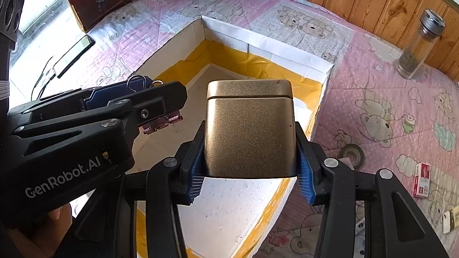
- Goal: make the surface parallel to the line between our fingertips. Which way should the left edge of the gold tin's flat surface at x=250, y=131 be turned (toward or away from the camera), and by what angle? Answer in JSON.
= {"turn": "toward", "degrees": 3}
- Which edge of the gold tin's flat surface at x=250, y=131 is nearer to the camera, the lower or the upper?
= the lower edge
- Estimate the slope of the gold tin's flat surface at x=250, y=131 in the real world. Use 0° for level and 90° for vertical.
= 15°
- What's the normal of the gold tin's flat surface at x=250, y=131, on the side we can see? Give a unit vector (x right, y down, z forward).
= [-0.16, -0.17, -0.97]
